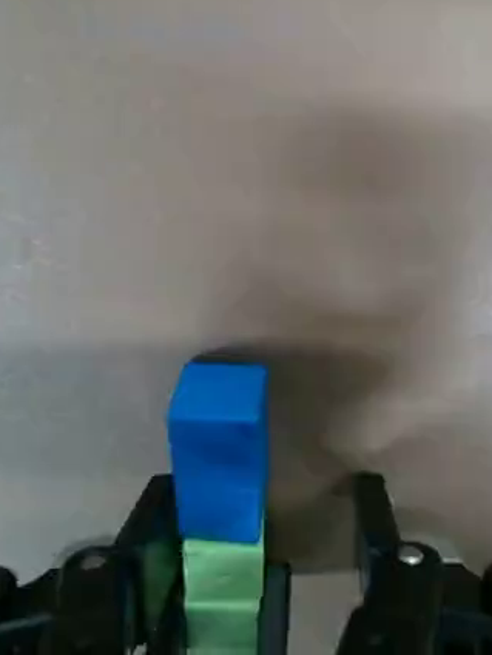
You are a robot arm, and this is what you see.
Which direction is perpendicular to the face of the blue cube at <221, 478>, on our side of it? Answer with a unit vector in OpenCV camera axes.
[-0.06, 0.50, -0.86]
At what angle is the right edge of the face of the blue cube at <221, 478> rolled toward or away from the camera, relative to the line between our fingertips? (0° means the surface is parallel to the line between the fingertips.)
Away from the camera by 1 deg.
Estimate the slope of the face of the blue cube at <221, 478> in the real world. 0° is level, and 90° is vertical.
4 deg.
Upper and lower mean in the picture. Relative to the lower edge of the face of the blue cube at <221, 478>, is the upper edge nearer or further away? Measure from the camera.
Nearer.
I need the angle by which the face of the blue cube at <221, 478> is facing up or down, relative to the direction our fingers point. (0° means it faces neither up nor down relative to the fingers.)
Down by 20 deg.
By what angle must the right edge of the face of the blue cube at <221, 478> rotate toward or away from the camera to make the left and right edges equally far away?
Turn it away from the camera by 7 deg.
